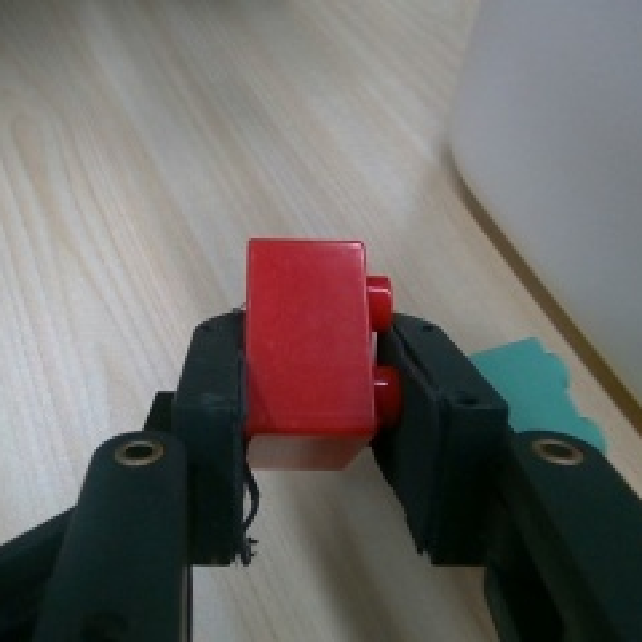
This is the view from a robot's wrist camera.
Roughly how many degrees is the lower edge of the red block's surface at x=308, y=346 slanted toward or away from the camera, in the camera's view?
toward by 21°
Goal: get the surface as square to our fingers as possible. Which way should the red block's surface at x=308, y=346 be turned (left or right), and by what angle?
0°
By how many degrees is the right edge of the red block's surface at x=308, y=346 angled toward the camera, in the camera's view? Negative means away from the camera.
-5
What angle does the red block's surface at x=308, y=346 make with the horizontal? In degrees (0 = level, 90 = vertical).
2°
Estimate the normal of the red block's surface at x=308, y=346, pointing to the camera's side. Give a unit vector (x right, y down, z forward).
(0.10, -0.40, -0.91)
